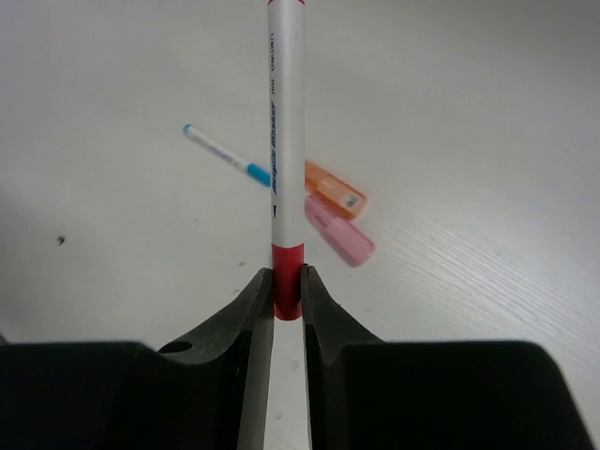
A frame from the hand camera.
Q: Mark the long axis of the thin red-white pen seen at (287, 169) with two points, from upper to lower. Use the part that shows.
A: (287, 0) and (287, 319)
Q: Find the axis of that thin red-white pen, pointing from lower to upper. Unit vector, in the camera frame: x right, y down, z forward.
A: [0.00, -0.99, -0.15]
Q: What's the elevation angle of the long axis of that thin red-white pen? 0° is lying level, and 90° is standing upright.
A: 24°
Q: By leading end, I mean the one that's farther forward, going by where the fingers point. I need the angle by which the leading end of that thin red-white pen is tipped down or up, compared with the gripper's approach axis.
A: Up by 49°
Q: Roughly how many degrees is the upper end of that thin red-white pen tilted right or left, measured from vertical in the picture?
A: 0°
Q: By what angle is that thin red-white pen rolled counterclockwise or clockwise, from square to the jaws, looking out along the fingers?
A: Clockwise by 1°
